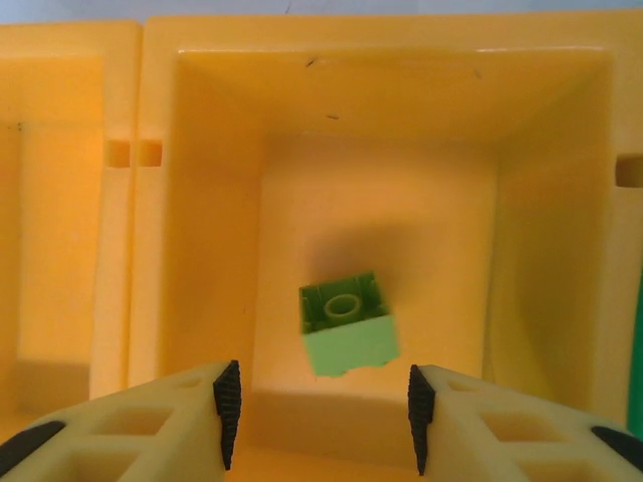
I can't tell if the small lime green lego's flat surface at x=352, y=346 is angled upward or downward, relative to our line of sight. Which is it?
Downward.
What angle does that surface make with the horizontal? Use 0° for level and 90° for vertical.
13 degrees.
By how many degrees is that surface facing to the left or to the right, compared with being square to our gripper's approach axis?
To the left by 1 degree.
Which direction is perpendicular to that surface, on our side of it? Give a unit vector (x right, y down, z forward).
(-0.03, 0.24, -0.97)
